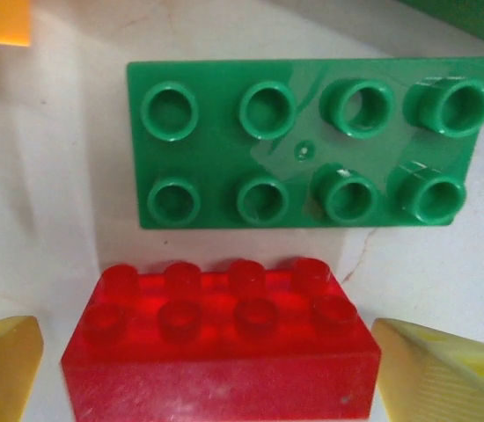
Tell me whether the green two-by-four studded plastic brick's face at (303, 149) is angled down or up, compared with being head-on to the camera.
Down

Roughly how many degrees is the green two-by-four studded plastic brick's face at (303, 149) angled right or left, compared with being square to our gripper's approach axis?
1 degree right

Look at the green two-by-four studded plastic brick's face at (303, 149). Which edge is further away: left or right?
Right

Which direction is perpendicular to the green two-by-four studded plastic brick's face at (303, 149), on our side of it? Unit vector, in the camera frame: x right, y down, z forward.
x=0.11, y=0.37, z=-0.92

